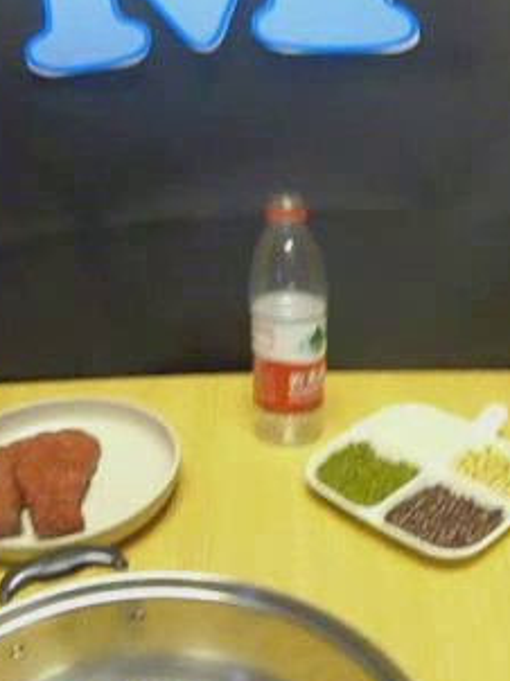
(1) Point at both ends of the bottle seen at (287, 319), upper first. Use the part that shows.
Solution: (284, 195) and (285, 445)
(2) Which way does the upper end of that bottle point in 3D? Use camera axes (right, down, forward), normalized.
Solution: (0.00, -0.96, -0.29)
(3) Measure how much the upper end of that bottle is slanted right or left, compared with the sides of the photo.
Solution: 0°.
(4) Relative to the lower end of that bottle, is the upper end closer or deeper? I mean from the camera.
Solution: Closer.
